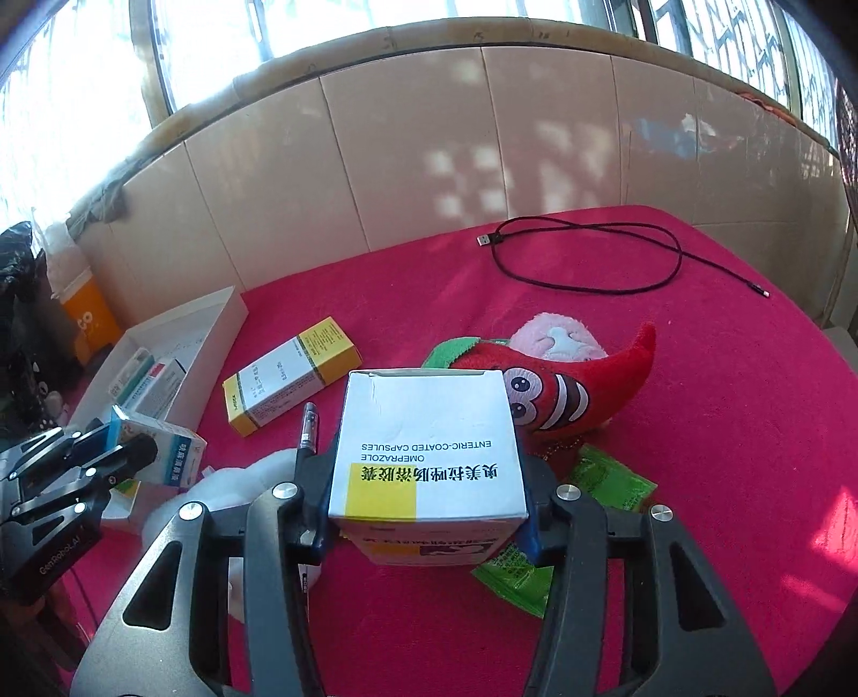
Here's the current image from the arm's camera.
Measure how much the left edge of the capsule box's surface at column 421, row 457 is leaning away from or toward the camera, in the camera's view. away by 2 degrees
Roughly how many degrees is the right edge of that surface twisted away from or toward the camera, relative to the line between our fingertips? toward by 2 degrees
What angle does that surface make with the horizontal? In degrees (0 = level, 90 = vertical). 10 degrees
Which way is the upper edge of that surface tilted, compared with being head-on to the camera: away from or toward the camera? away
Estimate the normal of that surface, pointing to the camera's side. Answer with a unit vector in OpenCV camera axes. x=-0.02, y=-0.75, z=-0.67
